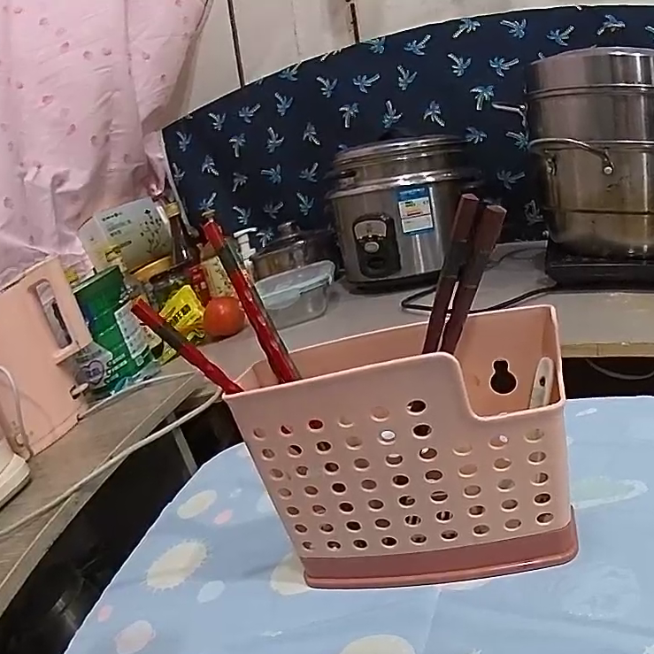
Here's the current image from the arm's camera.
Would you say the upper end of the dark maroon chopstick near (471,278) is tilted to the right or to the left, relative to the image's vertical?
right

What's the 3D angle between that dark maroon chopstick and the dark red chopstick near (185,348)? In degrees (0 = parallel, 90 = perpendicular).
46°

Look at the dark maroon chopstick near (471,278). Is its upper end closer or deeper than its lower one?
closer

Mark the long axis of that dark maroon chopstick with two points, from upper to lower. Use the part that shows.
(497,205) and (446,352)

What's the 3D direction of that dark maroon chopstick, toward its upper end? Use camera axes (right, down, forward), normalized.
[0.10, -0.87, -0.49]

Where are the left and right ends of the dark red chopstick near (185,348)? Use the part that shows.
(132,303) and (239,394)

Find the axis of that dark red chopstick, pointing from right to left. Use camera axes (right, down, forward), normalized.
[-0.64, -0.69, -0.34]

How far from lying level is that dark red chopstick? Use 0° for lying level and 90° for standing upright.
64°

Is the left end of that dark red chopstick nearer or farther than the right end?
nearer

